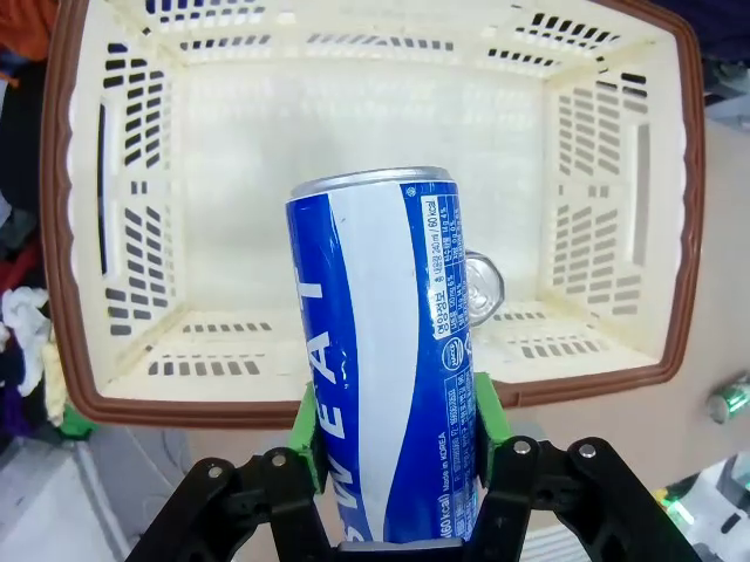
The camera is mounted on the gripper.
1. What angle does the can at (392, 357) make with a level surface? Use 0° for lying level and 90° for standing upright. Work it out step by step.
Ends: upper (375, 170); lower (408, 544)
Axis, lower to upper (right, down, forward): x=-0.09, y=-0.99, z=-0.11
Up: x=0.14, y=0.20, z=-0.97
Result: 6 deg
